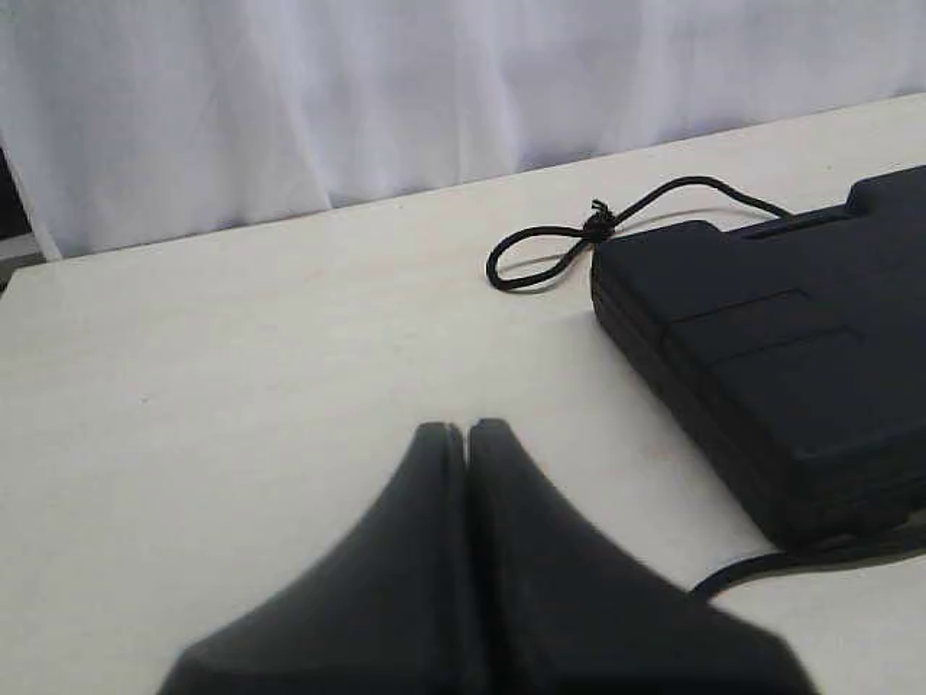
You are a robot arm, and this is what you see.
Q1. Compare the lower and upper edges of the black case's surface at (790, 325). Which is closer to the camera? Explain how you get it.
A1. Normal (right, down, forward): (-0.10, -0.80, -0.59)
Result: the lower edge

